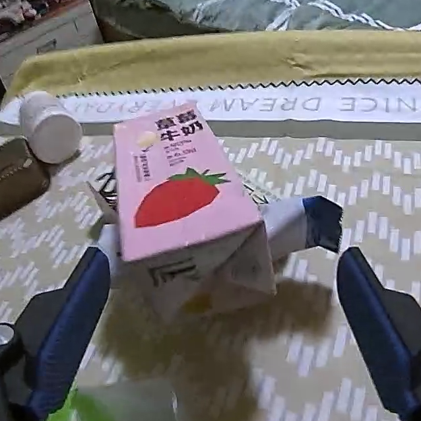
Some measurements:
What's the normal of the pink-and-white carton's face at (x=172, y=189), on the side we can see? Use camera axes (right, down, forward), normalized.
x=-0.21, y=-0.77, z=-0.61
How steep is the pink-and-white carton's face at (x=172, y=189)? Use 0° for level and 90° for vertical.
9 degrees
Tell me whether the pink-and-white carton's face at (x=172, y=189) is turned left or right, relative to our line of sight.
left
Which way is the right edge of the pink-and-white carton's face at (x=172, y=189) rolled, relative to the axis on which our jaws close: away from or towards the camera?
towards
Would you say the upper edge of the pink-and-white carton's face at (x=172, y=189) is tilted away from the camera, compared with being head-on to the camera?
yes
